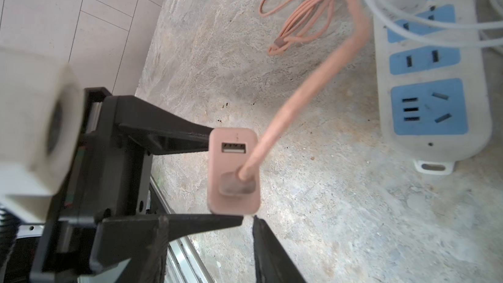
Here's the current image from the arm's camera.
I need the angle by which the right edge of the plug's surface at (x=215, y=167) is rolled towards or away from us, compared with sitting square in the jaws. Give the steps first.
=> Normal (right, down, forward): [0.16, -0.31, -0.94]
Line between the fingertips: [0.98, -0.02, 0.21]
Result: 2 deg towards.
